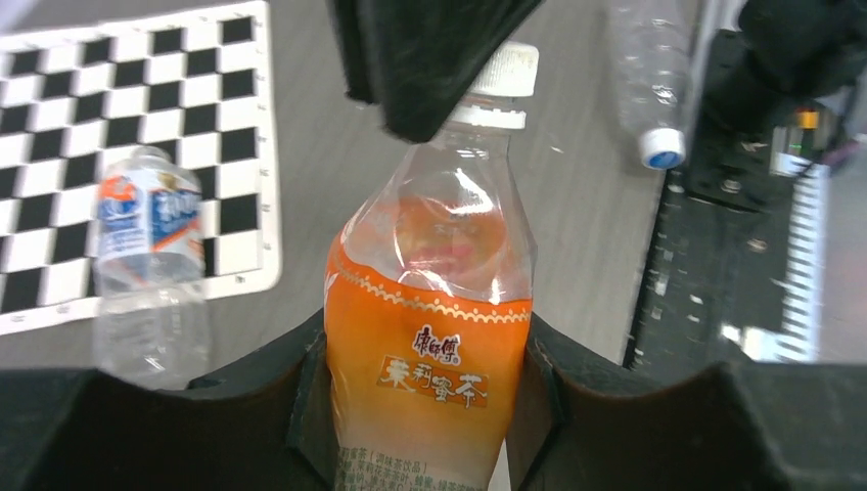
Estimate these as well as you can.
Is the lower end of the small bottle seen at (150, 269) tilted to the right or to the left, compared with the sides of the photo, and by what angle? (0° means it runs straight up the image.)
to the right by 1°
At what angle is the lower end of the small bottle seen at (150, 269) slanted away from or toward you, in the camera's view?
toward me by 19°
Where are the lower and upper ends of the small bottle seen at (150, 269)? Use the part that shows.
(153, 393) and (148, 147)
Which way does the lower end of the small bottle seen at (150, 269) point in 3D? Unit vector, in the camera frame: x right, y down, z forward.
(0.20, 0.93, -0.29)
